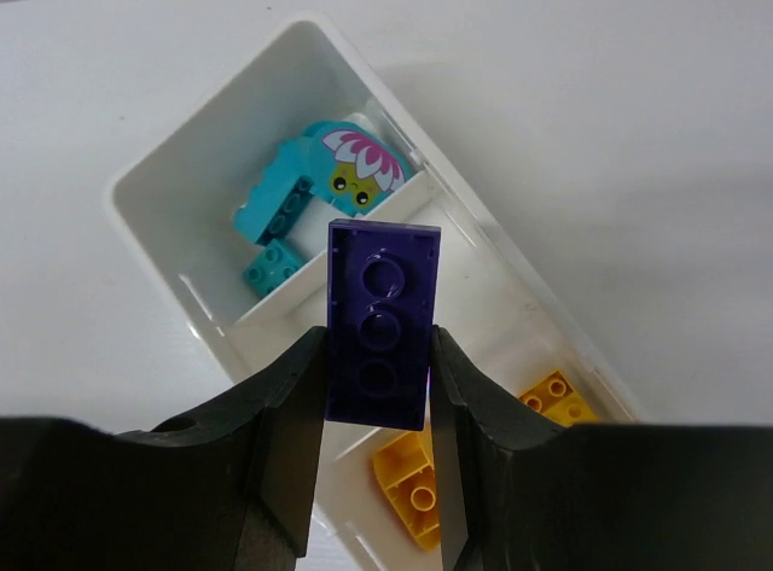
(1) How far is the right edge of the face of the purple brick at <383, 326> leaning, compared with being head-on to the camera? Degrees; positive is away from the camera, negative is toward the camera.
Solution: -5
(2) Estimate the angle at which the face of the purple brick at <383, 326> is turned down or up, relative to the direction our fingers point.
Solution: 36 deg up
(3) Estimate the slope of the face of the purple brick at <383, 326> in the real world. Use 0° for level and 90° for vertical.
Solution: 15 deg
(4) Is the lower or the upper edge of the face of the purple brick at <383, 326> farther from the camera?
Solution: lower
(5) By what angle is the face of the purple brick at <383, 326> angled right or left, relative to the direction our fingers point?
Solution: 3 deg left
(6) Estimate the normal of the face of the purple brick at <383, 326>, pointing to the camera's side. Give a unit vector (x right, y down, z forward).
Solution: (-0.07, 0.25, -0.97)
